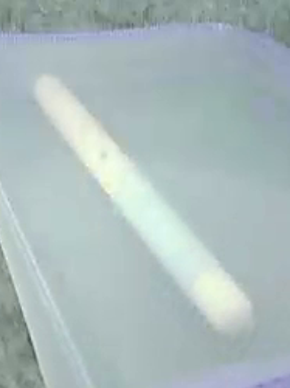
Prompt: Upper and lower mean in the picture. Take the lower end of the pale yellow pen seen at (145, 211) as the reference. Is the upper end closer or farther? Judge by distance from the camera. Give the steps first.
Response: Ends: upper (38, 79); lower (244, 331)
Axis, lower to upper (right, down, forward): x=-0.46, y=-0.52, z=0.72
Result: farther

